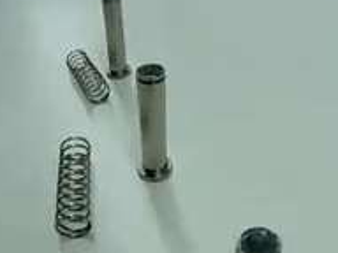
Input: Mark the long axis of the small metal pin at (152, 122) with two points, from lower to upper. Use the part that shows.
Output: (155, 181) and (149, 64)
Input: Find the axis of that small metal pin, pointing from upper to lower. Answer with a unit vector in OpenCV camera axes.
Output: [0.00, 0.75, 0.66]
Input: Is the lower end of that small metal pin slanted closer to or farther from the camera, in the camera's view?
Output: Farther.
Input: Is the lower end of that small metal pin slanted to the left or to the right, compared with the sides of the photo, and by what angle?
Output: Right by 3 degrees.
